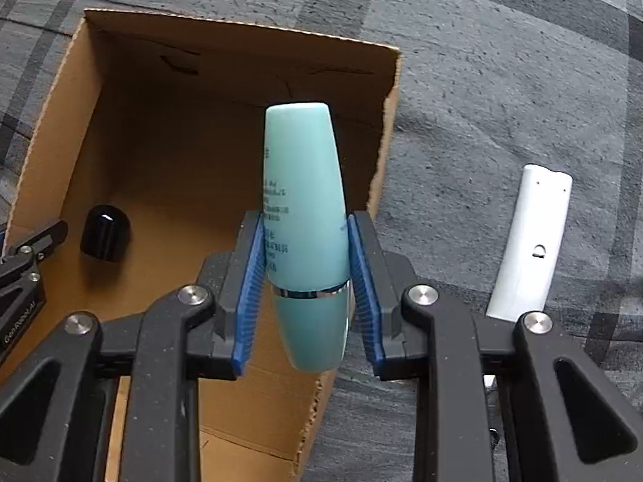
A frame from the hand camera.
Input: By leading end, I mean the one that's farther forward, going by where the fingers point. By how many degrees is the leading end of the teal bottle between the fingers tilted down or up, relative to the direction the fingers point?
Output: up by 70°
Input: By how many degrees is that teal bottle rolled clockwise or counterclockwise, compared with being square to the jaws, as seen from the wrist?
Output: counterclockwise by 5°
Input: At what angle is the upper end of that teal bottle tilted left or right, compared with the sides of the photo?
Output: left by 4°
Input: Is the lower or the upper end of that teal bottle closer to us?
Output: upper
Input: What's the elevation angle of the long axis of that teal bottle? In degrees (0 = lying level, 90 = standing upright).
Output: 11°
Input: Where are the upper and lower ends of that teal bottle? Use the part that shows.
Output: (297,102) and (317,374)
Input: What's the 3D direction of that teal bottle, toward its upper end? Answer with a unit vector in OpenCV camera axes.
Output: x=-0.07, y=-0.97, z=-0.22
